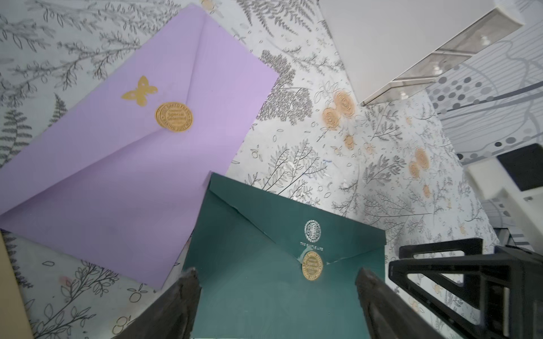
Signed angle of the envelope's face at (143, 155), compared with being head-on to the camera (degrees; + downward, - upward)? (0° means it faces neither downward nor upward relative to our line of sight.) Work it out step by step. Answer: Normal (right, down, forward): [0.44, -0.25, -0.86]
Result: -18
